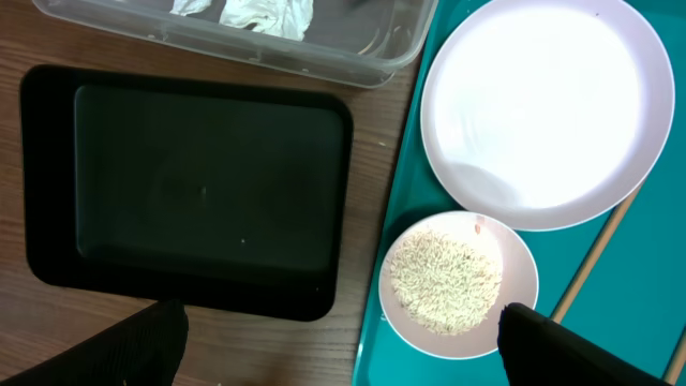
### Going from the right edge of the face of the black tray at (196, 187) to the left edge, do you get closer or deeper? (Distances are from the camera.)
Deeper

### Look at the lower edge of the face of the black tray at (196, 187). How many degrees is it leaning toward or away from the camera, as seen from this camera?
Away by 9 degrees

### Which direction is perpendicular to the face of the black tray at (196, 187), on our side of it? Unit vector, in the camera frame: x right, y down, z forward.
(-0.07, 0.15, -0.99)

